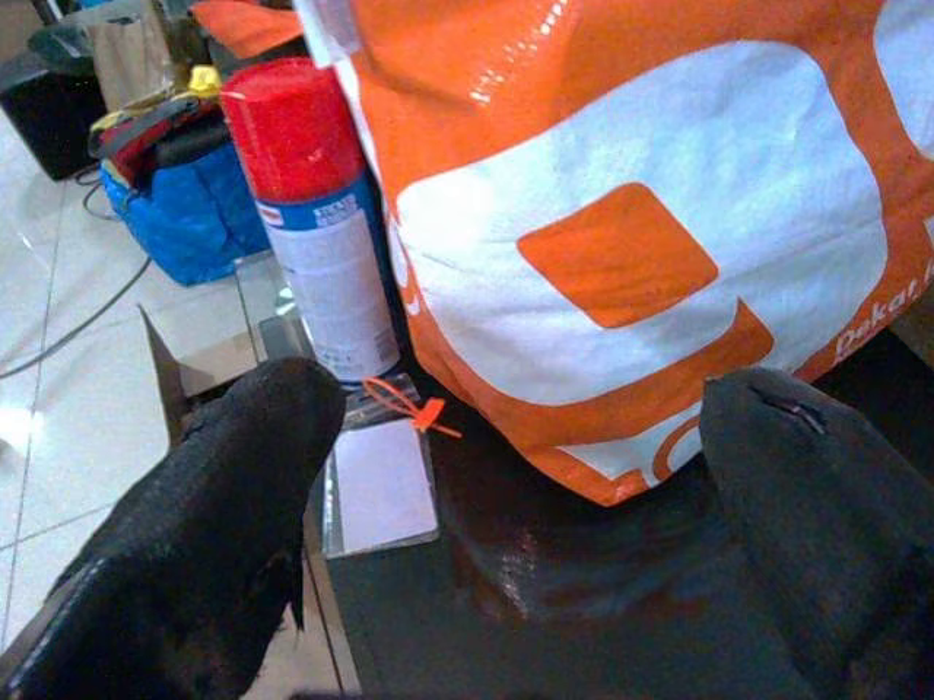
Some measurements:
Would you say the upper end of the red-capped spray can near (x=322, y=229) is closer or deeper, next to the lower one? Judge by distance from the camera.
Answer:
Closer.
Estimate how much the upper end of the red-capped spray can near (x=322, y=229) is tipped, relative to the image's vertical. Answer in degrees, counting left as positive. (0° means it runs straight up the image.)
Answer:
16
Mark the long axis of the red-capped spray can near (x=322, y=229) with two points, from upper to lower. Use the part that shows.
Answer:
(x=274, y=60) and (x=364, y=379)
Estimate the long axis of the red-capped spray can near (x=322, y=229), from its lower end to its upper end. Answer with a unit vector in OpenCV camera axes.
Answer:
(-0.09, -0.74, -0.67)
